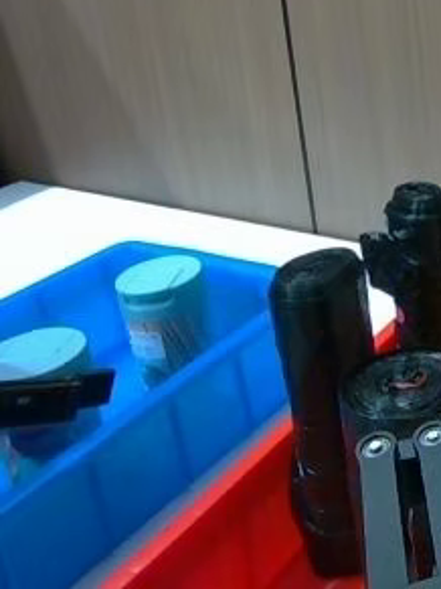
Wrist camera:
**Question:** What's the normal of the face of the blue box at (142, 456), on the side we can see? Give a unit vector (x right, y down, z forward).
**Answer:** x=0.73, y=0.26, z=-0.63

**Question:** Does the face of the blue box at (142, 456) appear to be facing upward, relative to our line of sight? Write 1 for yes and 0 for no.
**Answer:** 0

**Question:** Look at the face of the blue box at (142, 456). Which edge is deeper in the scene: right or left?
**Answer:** The right edge

